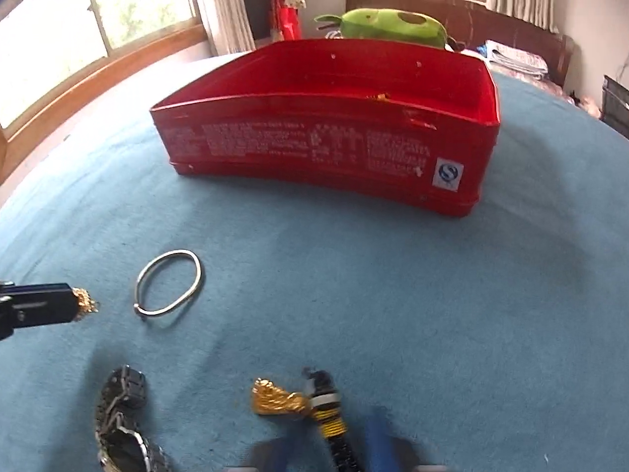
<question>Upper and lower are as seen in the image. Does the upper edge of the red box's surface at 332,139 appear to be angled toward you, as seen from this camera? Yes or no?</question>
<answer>Yes.</answer>
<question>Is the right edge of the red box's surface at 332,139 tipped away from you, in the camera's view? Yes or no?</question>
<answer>No.</answer>
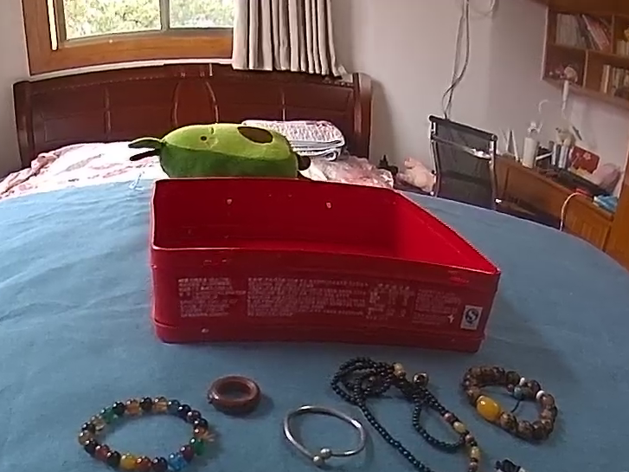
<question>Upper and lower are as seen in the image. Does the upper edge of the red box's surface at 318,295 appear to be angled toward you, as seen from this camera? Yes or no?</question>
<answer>Yes.</answer>
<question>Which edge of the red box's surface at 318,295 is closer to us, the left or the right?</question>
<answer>Left.</answer>
